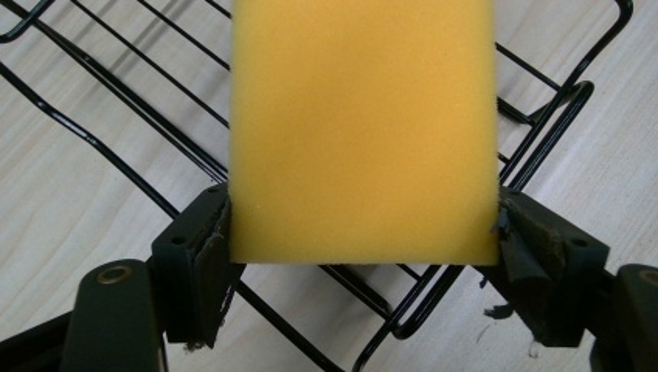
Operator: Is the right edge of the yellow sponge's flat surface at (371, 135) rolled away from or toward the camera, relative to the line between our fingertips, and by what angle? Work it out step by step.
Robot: Normal (right, down, forward): x=-0.02, y=-0.03, z=-1.00
Line between the fingertips: x=1.00, y=0.00, z=0.00
Result: toward the camera by 1°
